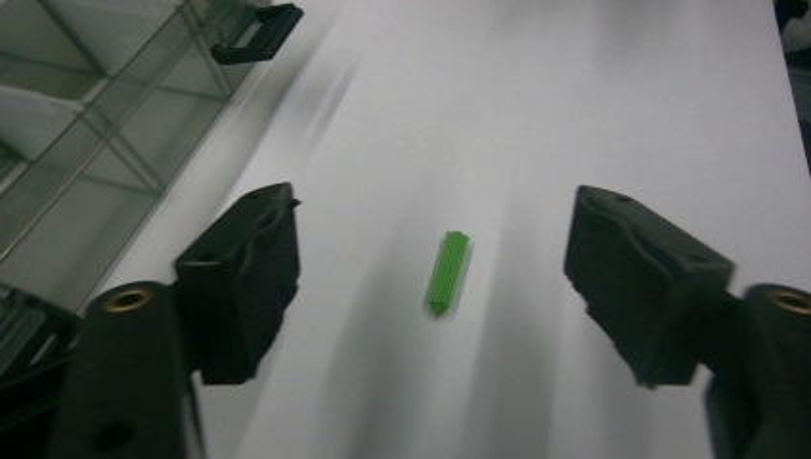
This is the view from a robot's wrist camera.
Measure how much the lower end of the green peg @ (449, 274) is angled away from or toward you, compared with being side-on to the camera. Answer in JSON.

{"direction": "toward", "degrees": 25}

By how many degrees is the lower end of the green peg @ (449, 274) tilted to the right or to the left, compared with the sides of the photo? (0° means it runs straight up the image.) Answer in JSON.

{"direction": "left", "degrees": 16}

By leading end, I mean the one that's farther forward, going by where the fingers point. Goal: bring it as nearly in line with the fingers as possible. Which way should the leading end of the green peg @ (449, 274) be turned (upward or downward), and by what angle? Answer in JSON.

{"turn": "down", "degrees": 42}

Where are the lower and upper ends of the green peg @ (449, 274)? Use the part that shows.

(436, 316) and (461, 232)

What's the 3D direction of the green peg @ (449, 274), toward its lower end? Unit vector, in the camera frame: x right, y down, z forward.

x=-0.30, y=0.82, z=-0.48

